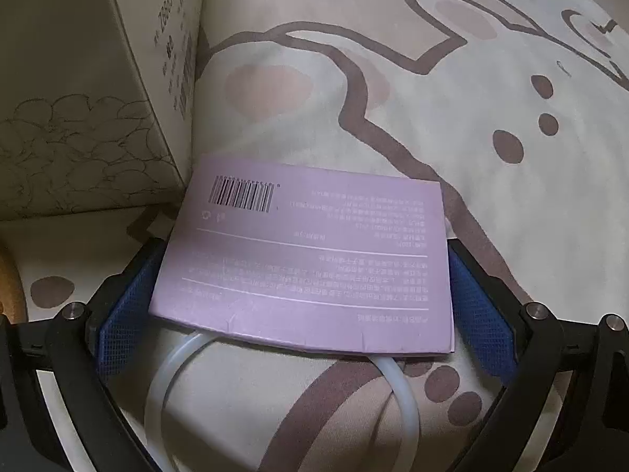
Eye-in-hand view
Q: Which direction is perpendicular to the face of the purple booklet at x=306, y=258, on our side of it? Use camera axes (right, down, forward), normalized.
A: (0.03, -0.42, -0.91)
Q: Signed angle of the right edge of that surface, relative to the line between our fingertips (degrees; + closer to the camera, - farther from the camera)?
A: 0
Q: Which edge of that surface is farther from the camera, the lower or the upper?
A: Upper
